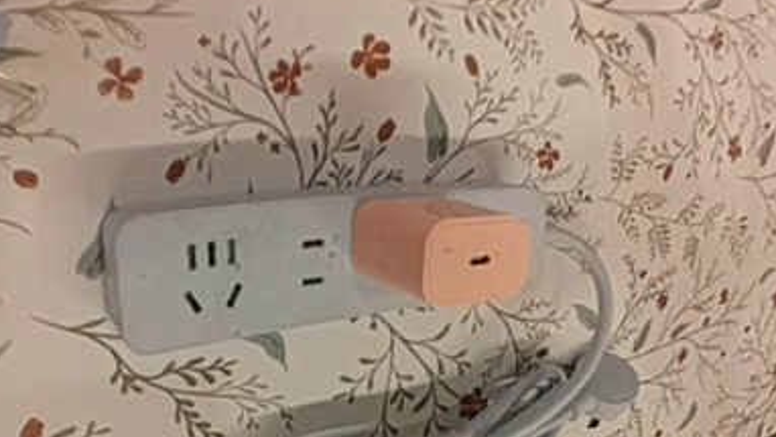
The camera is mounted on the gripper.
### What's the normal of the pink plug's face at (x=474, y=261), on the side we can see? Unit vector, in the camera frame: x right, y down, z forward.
[0.55, 0.16, -0.82]

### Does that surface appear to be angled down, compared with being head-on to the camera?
yes

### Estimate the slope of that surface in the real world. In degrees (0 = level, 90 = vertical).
1 degree

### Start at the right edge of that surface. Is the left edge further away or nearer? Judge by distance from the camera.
nearer

